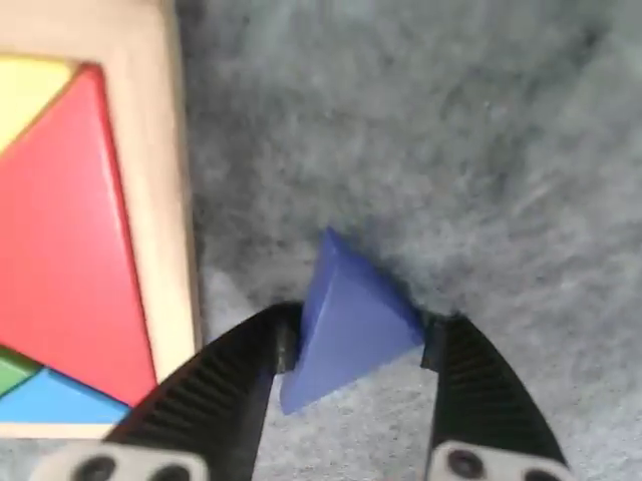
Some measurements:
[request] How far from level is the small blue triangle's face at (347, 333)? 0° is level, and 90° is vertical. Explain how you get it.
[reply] Normal (right, down, forward): (0.18, 0.56, -0.81)
Up: (0.03, 0.65, -0.76)
Result: 10 deg
